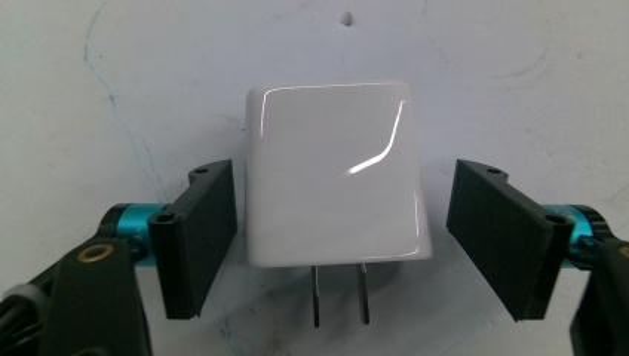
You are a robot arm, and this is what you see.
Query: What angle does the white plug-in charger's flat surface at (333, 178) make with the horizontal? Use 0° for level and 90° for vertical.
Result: 2°.
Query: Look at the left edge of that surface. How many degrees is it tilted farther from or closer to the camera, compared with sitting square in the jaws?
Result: Farther from the camera by 1°.
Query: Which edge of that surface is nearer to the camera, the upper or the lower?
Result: The lower edge.
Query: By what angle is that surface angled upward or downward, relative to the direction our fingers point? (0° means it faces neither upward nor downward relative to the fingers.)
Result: Upward by 32°.
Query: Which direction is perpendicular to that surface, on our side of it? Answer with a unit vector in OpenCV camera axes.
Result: x=-0.02, y=-0.24, z=-0.97
